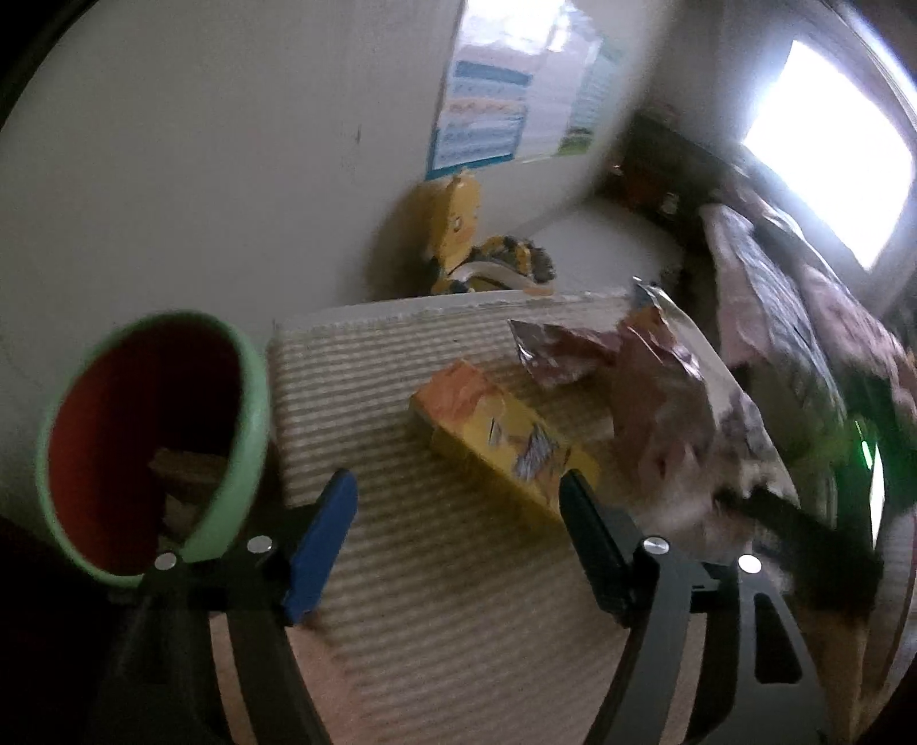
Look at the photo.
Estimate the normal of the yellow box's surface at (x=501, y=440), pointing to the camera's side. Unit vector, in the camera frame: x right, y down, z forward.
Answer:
x=0.19, y=-0.63, z=-0.76
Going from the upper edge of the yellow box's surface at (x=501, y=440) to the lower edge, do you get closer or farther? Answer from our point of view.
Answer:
Closer
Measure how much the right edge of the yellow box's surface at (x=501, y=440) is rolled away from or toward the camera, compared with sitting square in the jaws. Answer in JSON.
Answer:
{"direction": "away", "degrees": 10}
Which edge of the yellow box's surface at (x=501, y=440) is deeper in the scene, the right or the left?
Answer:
The right edge
